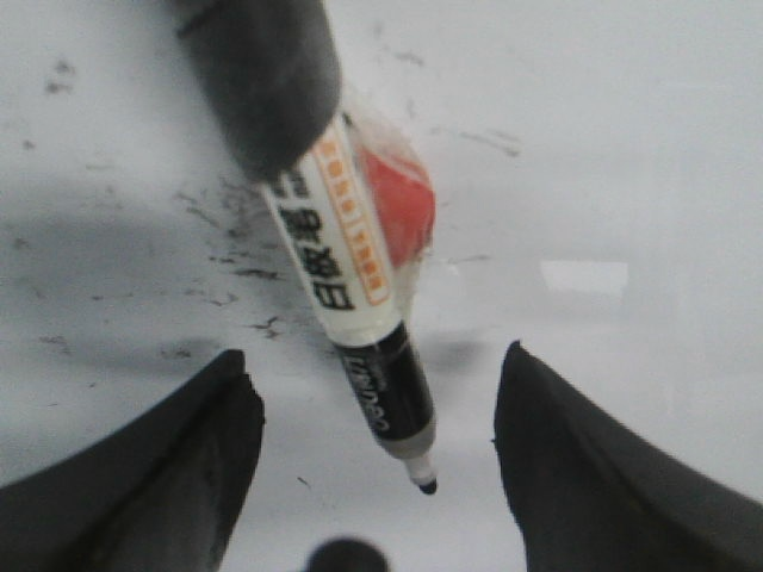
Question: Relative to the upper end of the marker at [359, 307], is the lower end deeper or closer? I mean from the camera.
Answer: deeper

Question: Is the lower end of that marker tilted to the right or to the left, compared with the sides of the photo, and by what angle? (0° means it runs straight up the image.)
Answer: to the right by 21°

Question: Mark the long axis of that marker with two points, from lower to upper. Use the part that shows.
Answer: [430, 494] and [291, 129]

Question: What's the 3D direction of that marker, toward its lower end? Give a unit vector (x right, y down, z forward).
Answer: (0.26, 0.75, 0.61)

